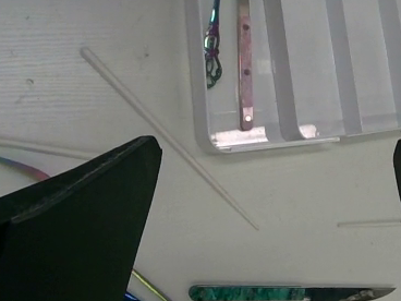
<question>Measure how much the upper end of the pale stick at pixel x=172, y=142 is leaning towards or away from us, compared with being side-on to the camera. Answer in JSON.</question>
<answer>{"direction": "towards", "degrees": 7}</answer>
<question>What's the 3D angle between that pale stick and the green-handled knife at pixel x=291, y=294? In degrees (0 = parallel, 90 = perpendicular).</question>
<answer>35 deg.</answer>
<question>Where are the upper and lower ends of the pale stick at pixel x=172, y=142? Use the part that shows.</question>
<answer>x=81, y=48 and x=258, y=229</answer>
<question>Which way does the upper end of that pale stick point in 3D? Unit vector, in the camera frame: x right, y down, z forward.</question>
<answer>x=-0.68, y=-0.71, z=-0.17</answer>
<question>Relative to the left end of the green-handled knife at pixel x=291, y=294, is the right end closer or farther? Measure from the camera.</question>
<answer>Farther.</answer>
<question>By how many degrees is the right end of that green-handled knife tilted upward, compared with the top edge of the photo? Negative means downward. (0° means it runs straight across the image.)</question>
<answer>-1</answer>
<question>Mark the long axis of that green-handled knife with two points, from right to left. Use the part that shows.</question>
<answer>x=394, y=296 and x=188, y=291</answer>
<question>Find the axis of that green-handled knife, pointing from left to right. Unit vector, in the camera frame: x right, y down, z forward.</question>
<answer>x=0.94, y=0.19, z=0.29</answer>
